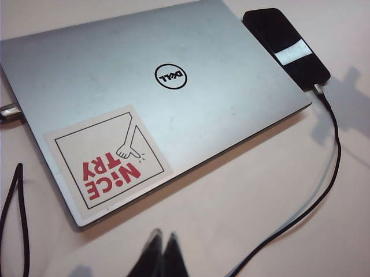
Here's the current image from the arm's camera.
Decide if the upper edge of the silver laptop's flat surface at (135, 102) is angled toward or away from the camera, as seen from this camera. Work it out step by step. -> Normal (right, down, forward): x=0.22, y=-0.47, z=-0.85
Result: away
